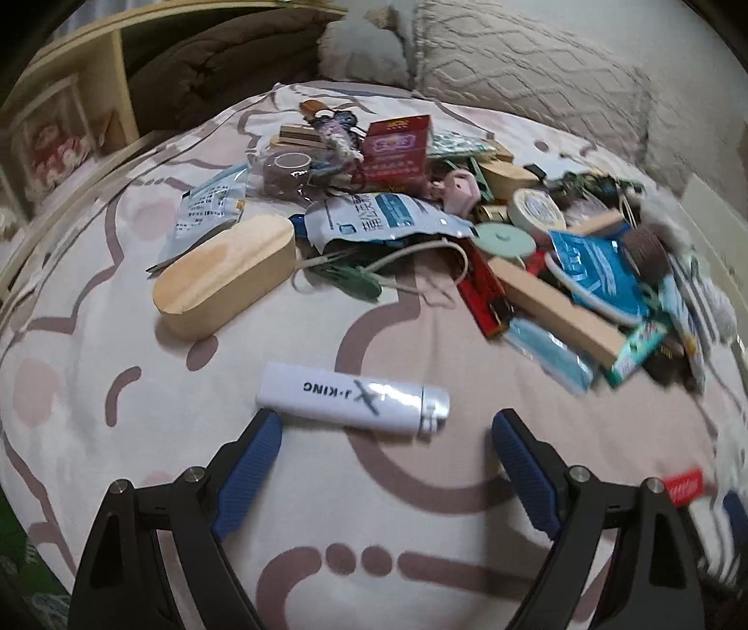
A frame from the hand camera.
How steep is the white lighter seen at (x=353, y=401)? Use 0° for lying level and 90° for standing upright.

0°

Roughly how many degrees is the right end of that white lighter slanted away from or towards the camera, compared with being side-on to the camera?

Towards the camera by 4°

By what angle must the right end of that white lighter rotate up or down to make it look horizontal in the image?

Turn it up by 9°

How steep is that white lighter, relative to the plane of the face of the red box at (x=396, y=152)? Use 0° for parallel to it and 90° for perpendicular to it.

19°

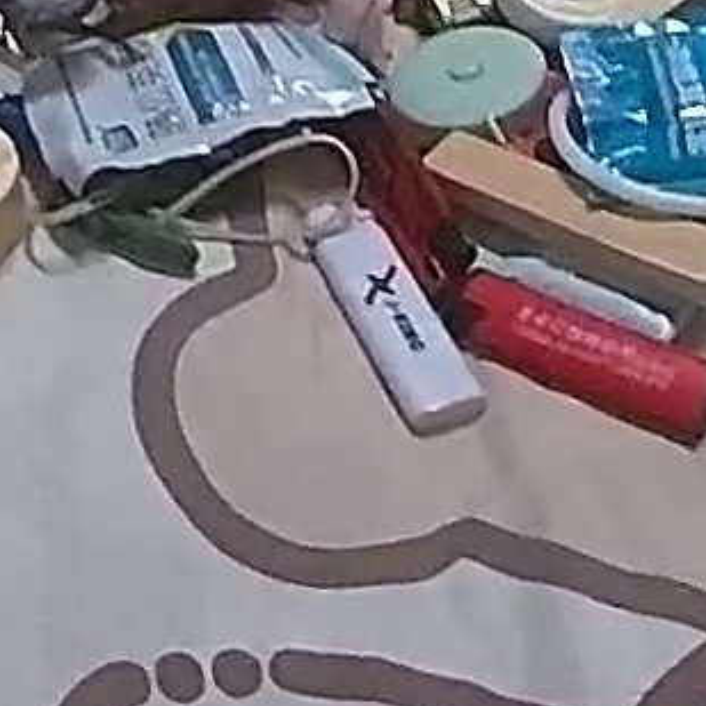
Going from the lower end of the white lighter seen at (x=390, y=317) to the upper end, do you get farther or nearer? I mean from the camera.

Farther

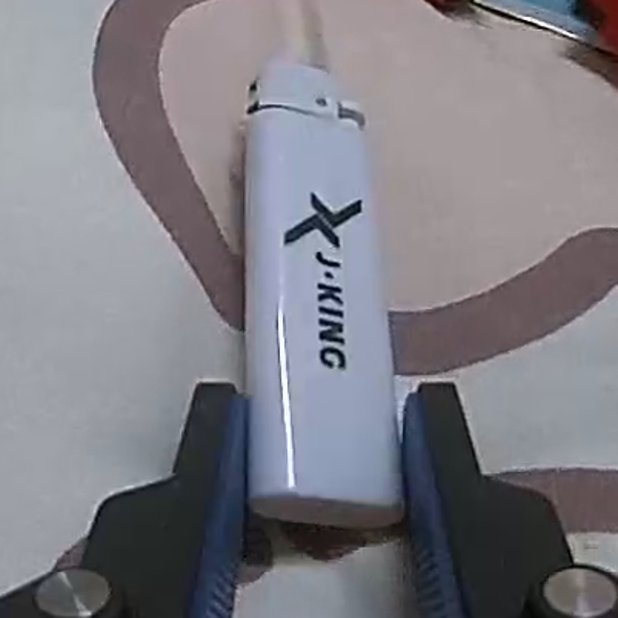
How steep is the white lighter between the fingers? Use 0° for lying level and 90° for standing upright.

1°

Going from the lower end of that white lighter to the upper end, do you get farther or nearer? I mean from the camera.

Farther

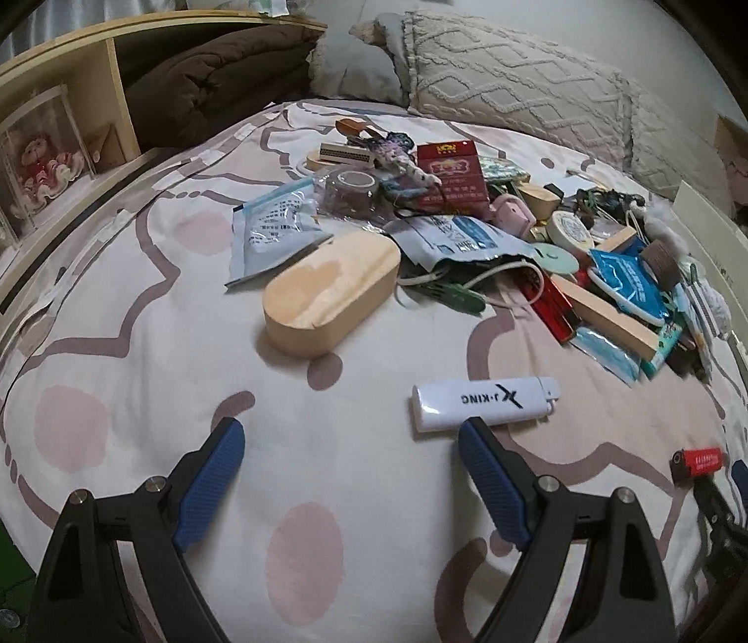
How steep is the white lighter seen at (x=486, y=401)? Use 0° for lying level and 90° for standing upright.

2°

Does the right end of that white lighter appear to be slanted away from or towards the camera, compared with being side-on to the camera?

Away from the camera

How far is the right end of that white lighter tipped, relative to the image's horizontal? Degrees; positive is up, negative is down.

4

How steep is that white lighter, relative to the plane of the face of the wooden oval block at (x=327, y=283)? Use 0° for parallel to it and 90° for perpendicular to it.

5°

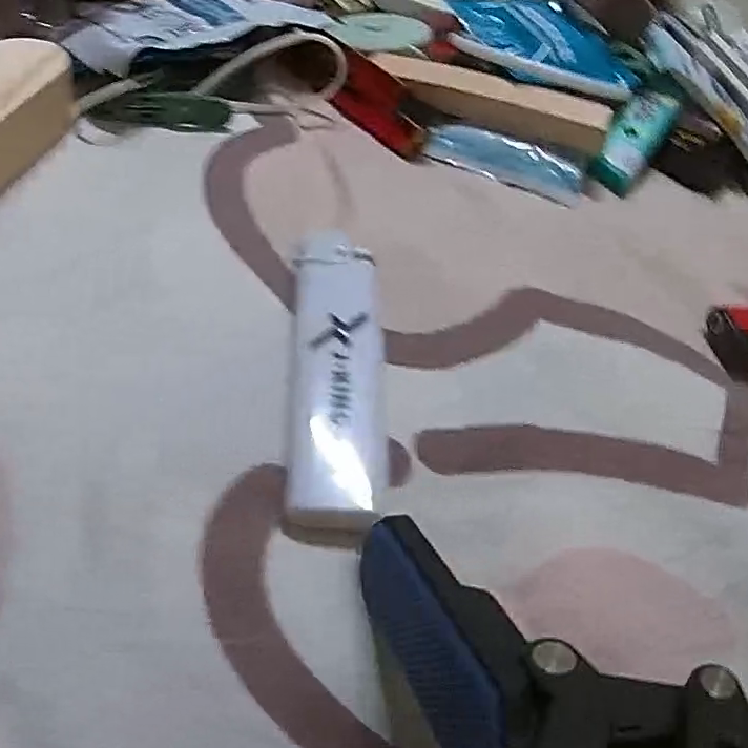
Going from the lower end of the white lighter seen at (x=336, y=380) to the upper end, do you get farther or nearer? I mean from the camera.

Farther

